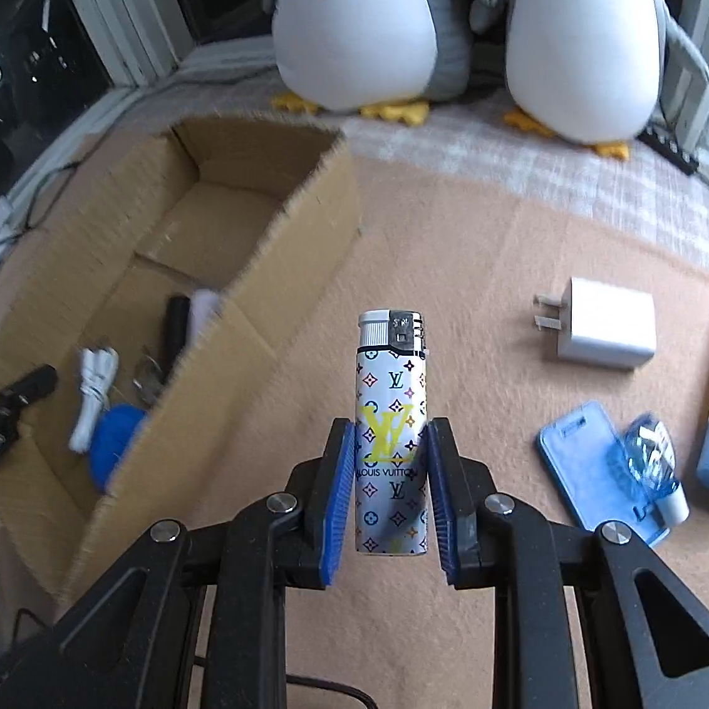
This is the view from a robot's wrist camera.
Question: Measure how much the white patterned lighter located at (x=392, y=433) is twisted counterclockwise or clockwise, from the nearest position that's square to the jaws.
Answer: clockwise by 1°

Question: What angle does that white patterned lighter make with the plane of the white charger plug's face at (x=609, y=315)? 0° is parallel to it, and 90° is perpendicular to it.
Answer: 6°

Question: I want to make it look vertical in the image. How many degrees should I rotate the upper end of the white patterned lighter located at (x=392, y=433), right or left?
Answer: turn it left by 1°

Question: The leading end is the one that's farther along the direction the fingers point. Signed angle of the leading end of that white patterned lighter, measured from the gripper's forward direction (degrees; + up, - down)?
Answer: 55

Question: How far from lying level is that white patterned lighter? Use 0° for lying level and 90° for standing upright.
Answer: 8°

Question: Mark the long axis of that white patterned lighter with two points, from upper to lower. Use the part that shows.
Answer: (x=394, y=309) and (x=390, y=556)

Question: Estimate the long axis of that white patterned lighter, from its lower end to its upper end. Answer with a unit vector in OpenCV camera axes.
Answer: x=0.04, y=-0.96, z=0.28

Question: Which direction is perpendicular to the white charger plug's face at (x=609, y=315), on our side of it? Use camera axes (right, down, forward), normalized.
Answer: x=-0.18, y=-0.38, z=-0.91

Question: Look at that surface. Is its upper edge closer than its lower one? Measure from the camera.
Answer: no

